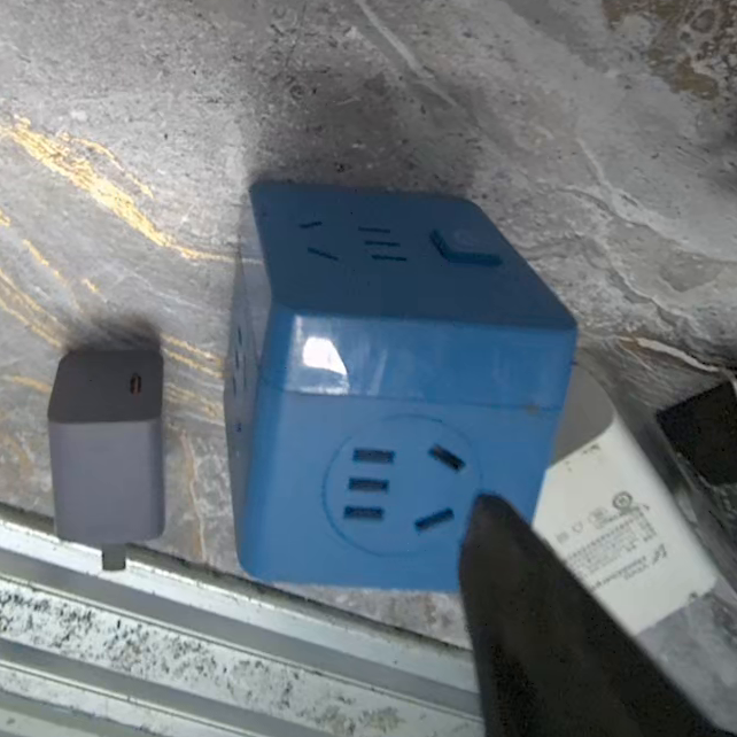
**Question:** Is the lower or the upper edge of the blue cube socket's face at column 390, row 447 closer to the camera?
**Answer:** Upper

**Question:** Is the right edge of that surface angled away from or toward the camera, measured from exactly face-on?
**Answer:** Away

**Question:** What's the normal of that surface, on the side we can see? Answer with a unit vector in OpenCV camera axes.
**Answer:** (0.22, 0.52, -0.82)

